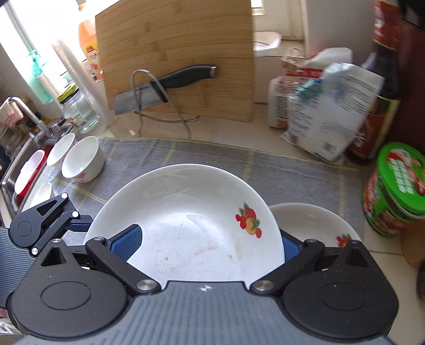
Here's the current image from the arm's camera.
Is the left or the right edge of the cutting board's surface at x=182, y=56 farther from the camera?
left
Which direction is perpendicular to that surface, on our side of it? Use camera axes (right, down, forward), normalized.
[-0.48, 0.50, -0.72]
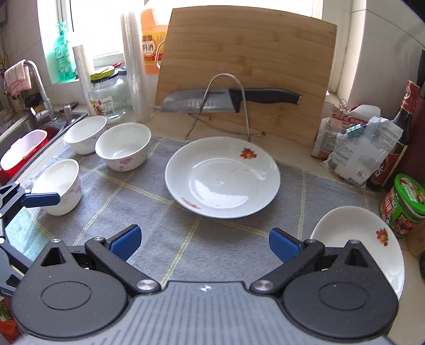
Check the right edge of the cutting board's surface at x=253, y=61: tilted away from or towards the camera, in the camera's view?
towards
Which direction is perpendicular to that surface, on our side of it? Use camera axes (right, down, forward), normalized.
[-0.39, 0.30, -0.87]
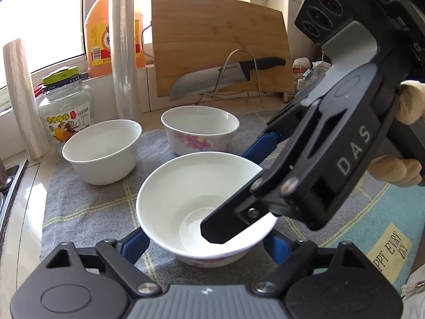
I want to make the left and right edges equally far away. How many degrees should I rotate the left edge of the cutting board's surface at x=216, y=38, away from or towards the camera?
turn it away from the camera by 25 deg
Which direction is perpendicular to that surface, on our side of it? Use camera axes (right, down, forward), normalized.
[0.37, 0.17, -0.92]
